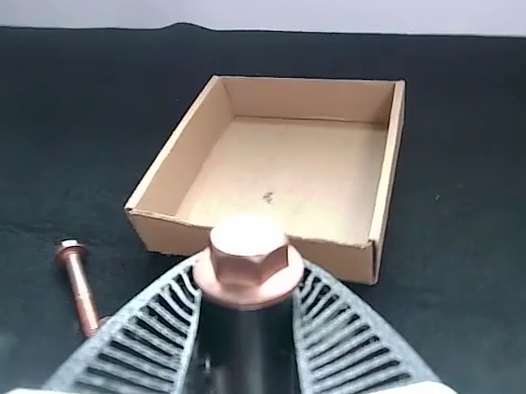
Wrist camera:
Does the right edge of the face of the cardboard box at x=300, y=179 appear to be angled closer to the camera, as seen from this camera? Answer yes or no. yes
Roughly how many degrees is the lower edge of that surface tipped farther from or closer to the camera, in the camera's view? closer to the camera by 45 deg
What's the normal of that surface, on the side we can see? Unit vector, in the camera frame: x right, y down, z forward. x=-0.19, y=-0.68, z=-0.71
